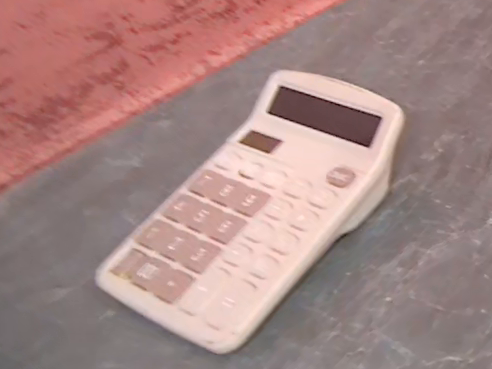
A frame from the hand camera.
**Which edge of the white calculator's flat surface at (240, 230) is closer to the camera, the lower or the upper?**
The lower edge

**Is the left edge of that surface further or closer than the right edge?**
Further

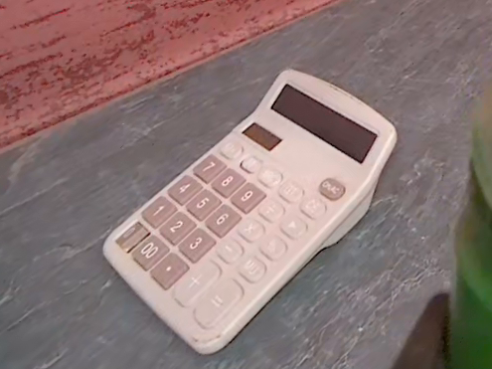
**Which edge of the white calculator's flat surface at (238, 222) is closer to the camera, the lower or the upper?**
The lower edge

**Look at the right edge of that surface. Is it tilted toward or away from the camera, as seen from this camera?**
Toward the camera

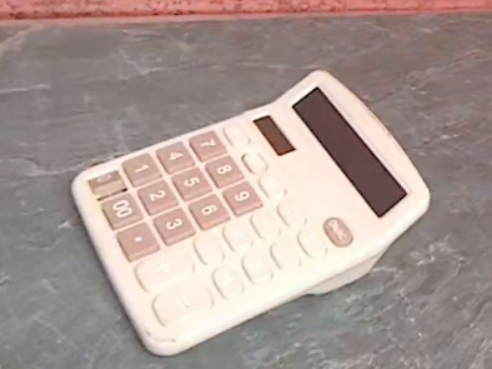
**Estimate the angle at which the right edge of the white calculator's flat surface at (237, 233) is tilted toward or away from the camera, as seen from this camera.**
7° toward the camera

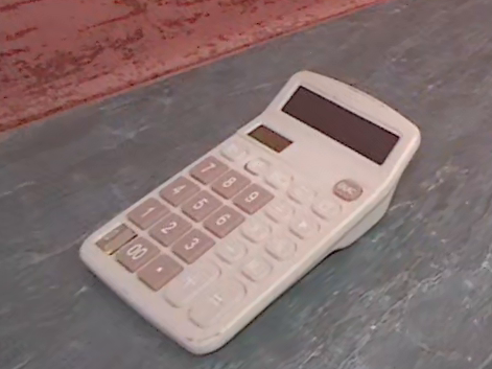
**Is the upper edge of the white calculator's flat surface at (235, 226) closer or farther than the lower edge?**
Farther

